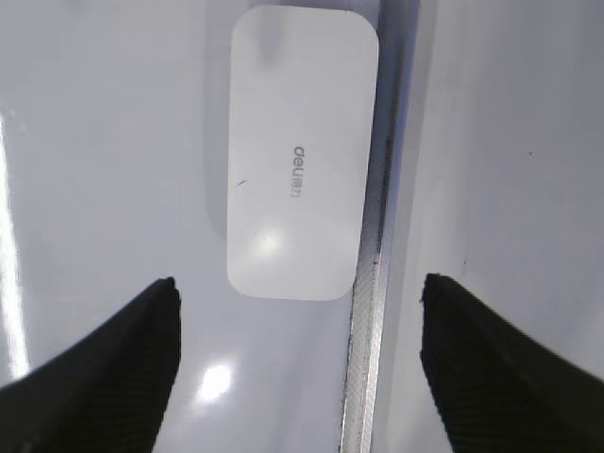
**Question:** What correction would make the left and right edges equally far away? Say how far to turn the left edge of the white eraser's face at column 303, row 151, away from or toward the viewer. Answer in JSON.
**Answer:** {"turn": "toward", "degrees": 1}

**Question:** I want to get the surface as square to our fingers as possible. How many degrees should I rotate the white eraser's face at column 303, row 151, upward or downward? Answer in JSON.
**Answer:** {"turn": "down", "degrees": 7}

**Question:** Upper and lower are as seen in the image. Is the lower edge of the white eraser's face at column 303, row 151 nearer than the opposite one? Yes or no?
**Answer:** No.

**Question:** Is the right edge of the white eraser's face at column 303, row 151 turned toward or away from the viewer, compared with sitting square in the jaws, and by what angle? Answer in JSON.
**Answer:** {"direction": "toward", "degrees": 3}

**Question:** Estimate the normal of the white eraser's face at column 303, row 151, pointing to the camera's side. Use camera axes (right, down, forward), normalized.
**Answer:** x=-0.02, y=0.33, z=-0.94

